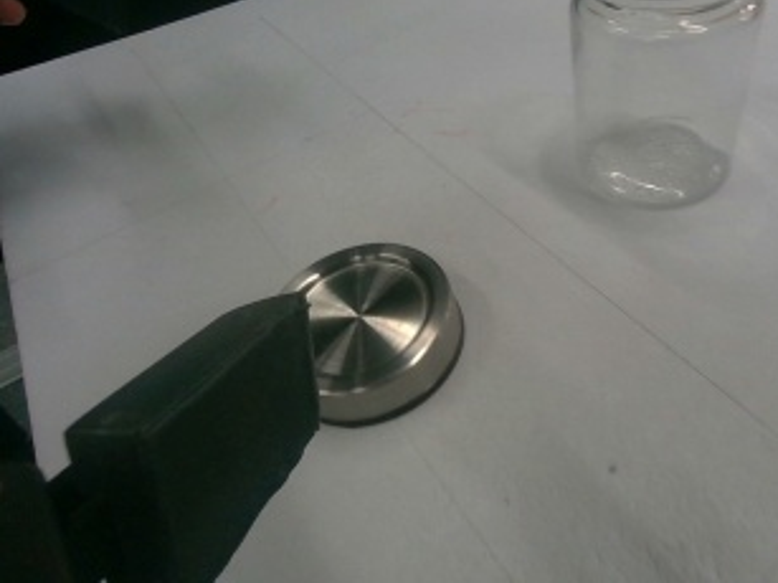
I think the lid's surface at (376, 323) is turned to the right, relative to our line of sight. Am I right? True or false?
false
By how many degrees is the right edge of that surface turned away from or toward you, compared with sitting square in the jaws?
toward me by 8 deg
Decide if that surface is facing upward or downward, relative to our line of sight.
upward
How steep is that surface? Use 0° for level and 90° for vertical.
2 deg
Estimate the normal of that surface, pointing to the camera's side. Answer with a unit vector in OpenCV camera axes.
(-0.32, -0.63, -0.71)
